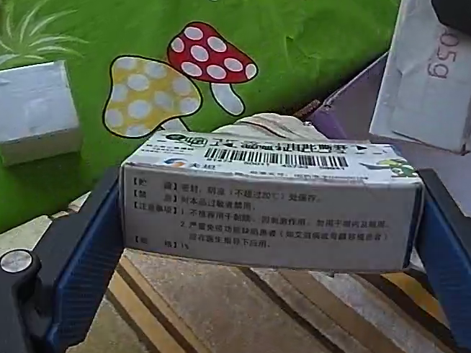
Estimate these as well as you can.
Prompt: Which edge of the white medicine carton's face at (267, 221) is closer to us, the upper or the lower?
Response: Upper

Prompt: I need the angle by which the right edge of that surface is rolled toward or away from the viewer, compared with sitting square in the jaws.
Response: 5° toward

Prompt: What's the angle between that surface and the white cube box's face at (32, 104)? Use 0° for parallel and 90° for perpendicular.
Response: 45°

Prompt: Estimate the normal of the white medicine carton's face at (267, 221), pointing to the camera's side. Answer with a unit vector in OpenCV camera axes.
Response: [-0.14, 0.27, -0.95]

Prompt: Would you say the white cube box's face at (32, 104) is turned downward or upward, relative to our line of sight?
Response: Up

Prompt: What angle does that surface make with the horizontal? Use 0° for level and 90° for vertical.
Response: 1°

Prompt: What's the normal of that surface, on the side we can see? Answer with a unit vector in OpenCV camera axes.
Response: [0.34, -0.33, -0.88]

